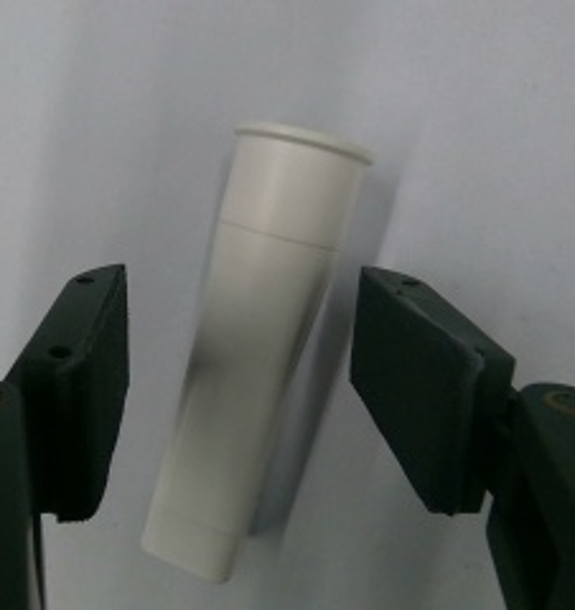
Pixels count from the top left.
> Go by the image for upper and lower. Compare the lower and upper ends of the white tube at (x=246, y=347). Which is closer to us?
the upper end
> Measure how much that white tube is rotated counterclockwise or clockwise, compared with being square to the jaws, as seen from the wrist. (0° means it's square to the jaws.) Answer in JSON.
{"direction": "CW", "degrees": 13}
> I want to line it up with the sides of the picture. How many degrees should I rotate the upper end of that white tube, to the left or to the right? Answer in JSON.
{"turn": "left", "degrees": 14}
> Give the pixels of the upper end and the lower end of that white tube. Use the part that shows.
(x=302, y=130) and (x=188, y=573)
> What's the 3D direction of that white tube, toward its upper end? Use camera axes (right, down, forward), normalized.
x=0.25, y=-0.95, z=-0.16
